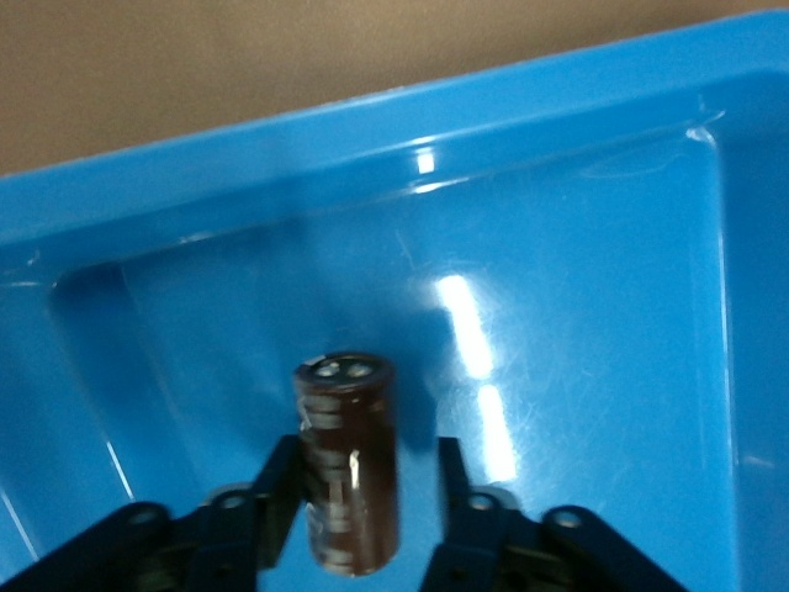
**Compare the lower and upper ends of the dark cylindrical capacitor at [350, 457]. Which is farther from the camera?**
the lower end

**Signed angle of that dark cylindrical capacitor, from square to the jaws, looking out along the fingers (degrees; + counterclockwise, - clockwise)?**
0

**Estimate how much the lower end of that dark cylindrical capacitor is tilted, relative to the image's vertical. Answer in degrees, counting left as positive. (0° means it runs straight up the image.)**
-3

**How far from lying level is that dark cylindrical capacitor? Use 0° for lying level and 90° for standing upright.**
1 deg

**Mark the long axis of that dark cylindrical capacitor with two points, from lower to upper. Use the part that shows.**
[356, 575] and [345, 353]

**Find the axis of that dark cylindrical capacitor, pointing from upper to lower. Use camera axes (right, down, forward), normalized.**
(0.02, 0.98, 0.22)

